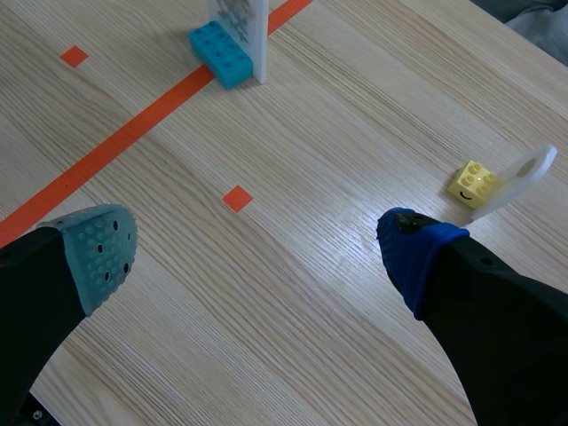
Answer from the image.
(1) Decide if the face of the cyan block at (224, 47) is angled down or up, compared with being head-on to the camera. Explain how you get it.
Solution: Normal (right, down, forward): [0.03, -0.21, -0.98]
Result: up
